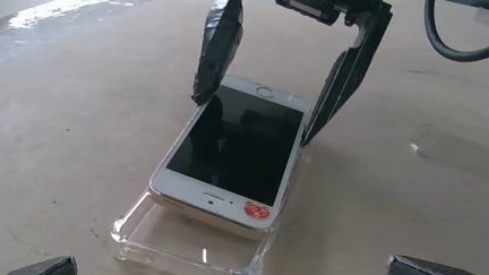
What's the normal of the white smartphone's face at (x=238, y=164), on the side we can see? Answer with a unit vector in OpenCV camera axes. (0.23, -0.80, -0.55)
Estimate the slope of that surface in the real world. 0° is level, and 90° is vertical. 6°.
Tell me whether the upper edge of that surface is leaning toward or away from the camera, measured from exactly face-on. Away from the camera.
